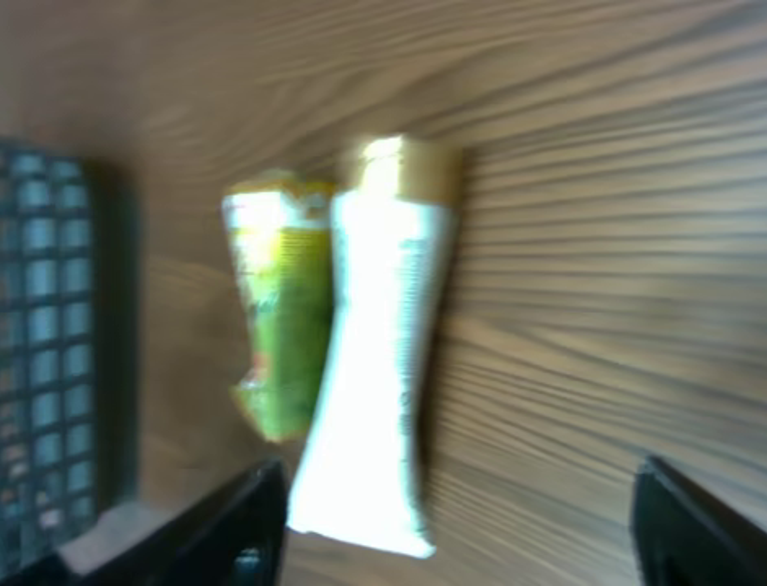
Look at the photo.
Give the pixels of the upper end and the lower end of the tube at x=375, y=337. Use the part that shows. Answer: x=407, y=137 and x=340, y=552
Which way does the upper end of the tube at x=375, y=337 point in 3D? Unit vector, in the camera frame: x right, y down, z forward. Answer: x=0.15, y=-0.95, z=-0.29
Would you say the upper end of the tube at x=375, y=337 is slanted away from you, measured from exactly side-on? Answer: nope
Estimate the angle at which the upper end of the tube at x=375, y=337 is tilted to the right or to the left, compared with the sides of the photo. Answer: 9° right
